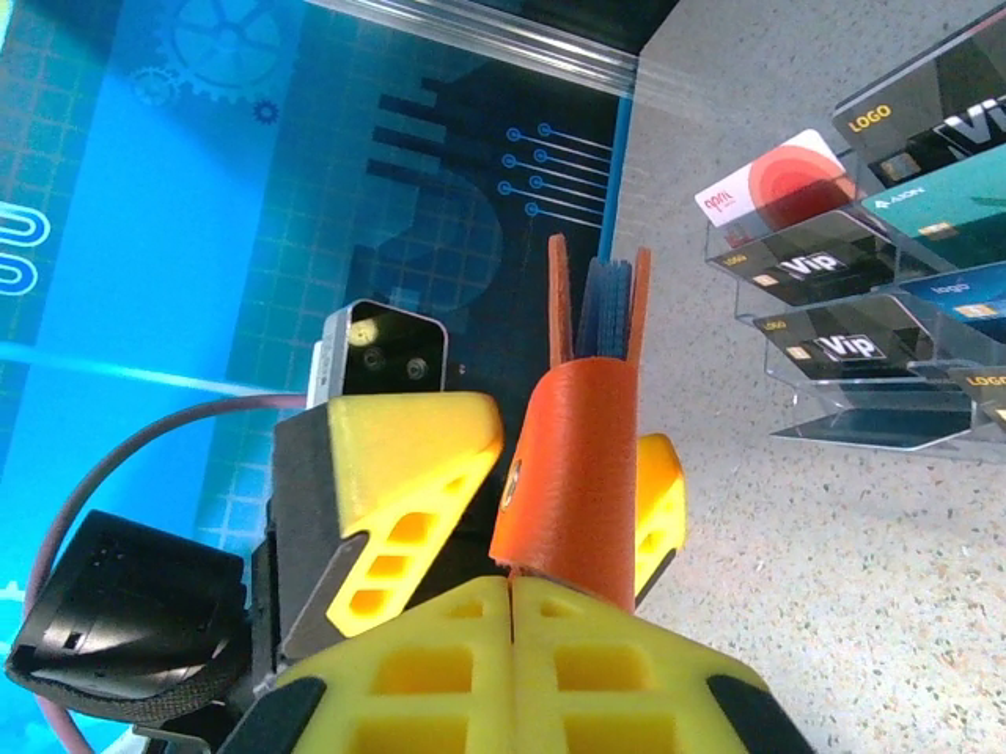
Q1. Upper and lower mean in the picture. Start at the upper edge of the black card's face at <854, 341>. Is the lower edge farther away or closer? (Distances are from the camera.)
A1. farther away

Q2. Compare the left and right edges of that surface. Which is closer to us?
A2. the right edge

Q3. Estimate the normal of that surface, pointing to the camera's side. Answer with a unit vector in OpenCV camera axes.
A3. (-0.63, 0.76, -0.17)

